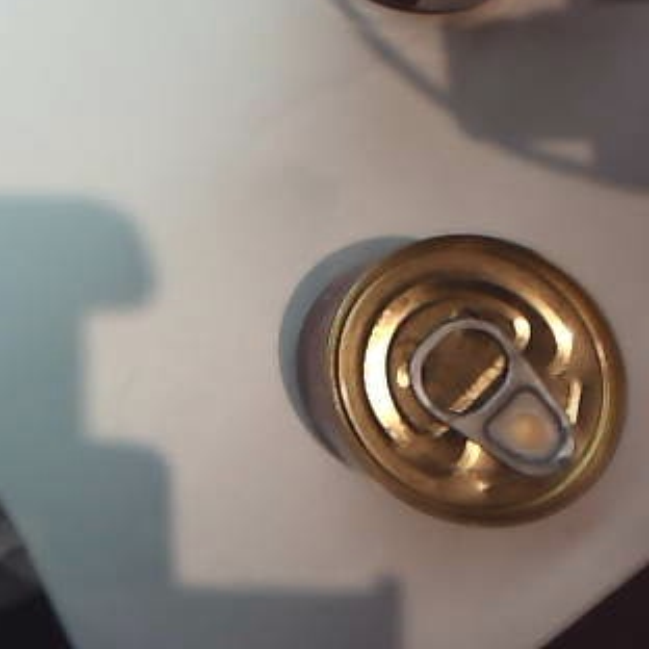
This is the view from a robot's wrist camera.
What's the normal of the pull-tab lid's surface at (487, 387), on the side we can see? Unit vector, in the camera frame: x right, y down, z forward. [0.19, -0.05, -0.98]
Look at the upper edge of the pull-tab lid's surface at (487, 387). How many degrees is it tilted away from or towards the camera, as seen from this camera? 0 degrees.
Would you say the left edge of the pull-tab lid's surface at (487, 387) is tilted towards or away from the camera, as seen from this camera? Towards.
